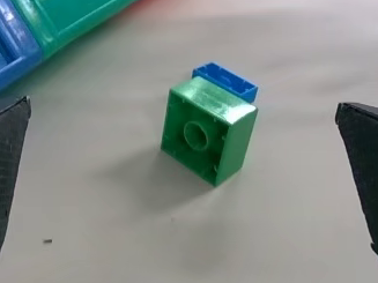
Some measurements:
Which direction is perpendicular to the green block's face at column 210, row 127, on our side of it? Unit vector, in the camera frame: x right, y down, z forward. (-0.64, 0.42, -0.64)
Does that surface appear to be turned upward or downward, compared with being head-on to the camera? Downward
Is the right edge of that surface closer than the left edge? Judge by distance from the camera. Yes
